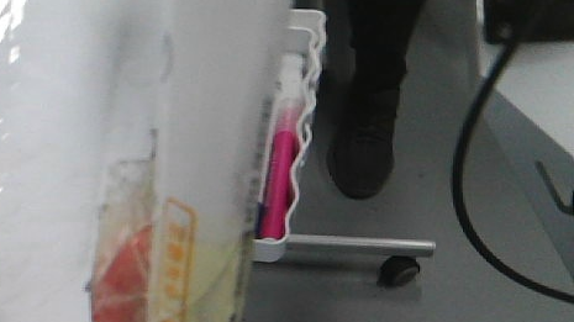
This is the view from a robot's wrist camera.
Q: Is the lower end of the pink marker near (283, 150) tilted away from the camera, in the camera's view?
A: No
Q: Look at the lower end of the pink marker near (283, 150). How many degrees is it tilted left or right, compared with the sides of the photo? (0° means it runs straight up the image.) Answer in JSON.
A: {"direction": "left", "degrees": 8}
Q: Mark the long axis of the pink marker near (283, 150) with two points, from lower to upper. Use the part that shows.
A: (271, 238) and (296, 54)
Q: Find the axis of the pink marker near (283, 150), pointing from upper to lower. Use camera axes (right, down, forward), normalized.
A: [-0.08, 0.73, -0.68]
